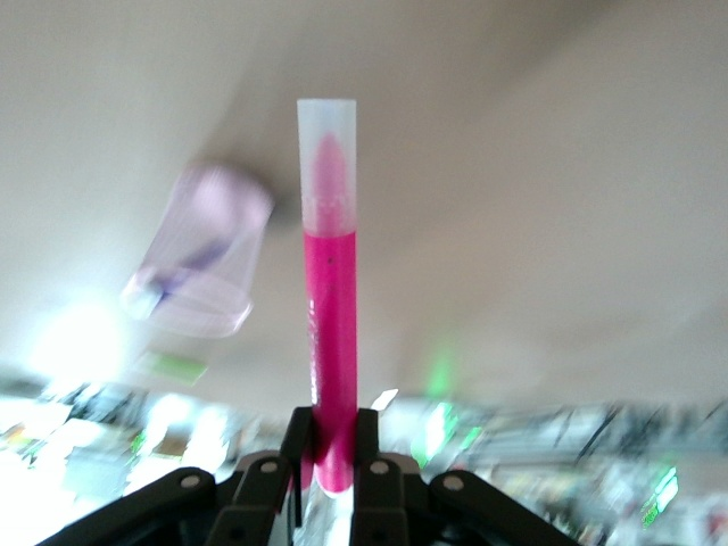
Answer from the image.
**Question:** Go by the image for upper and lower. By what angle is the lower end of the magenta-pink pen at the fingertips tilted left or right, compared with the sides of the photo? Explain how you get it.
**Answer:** Ends: lower (338,492); upper (325,99)
Result: 2° right

